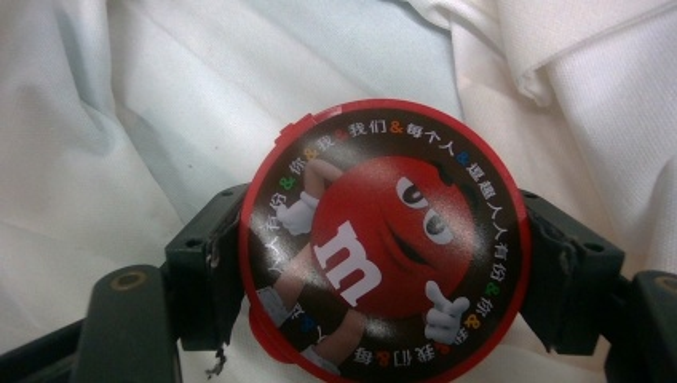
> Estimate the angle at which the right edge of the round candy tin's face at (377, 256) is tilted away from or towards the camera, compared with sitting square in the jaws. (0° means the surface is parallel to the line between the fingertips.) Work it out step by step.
Normal (right, down, forward): (-0.01, -0.07, -1.00)
Line between the fingertips: (1.00, 0.01, 0.01)
Result: 1 deg towards the camera.
